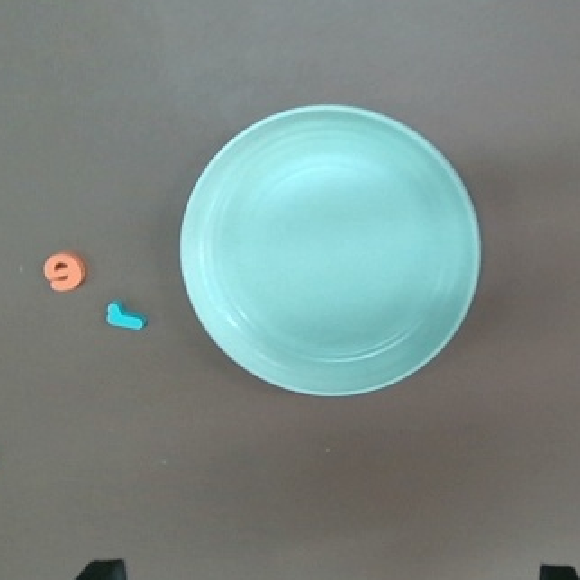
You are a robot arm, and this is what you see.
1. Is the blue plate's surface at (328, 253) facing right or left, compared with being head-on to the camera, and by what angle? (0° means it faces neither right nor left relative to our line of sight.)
3° left
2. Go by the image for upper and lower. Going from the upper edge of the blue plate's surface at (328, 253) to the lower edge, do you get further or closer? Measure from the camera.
Further
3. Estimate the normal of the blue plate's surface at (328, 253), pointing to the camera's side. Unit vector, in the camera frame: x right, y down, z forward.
(-0.11, 0.29, -0.95)
